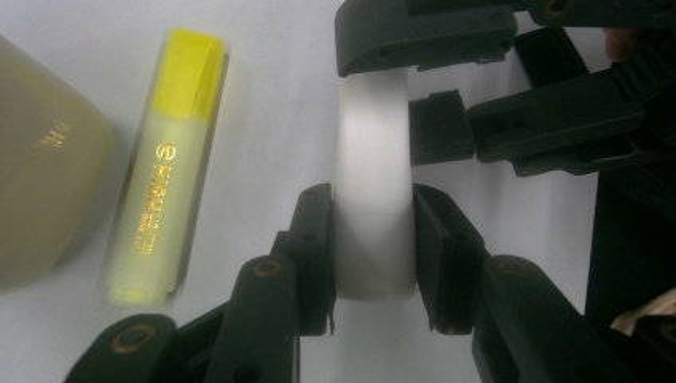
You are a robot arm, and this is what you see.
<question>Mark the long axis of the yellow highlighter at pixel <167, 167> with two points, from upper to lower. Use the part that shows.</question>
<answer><199, 30> and <135, 307></answer>
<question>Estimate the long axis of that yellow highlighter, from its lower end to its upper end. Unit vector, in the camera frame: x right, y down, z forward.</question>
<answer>(0.15, -0.98, 0.16)</answer>
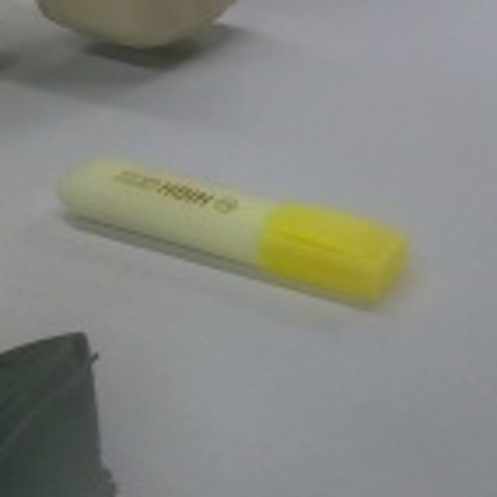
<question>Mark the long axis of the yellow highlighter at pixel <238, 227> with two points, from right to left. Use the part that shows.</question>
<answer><401, 273> and <61, 177></answer>
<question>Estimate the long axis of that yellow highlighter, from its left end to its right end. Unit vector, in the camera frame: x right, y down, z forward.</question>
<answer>(0.83, 0.24, -0.49)</answer>
